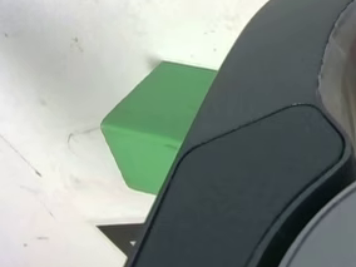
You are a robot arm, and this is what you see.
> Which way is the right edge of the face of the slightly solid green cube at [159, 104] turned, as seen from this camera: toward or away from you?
toward
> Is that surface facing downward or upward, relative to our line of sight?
up
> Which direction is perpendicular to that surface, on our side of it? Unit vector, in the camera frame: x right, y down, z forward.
[-0.26, -0.69, -0.68]
